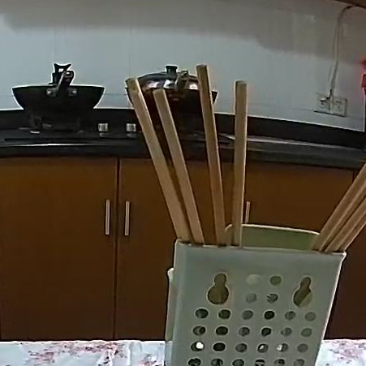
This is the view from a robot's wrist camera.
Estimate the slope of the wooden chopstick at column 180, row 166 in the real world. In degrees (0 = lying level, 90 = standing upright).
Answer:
61 deg
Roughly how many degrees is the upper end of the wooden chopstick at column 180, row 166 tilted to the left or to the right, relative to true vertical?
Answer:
To the left by 16 deg
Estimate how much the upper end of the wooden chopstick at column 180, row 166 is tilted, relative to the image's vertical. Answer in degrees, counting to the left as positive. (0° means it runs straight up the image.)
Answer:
15
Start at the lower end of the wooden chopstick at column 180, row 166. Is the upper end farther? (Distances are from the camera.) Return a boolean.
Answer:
False
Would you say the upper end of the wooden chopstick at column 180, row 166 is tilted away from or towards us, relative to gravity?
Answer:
Towards us
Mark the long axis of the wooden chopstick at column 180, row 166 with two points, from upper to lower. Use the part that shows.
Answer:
column 158, row 87 and column 199, row 245
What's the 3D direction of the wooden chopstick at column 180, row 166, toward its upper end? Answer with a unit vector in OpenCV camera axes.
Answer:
x=-0.21, y=-0.83, z=-0.52
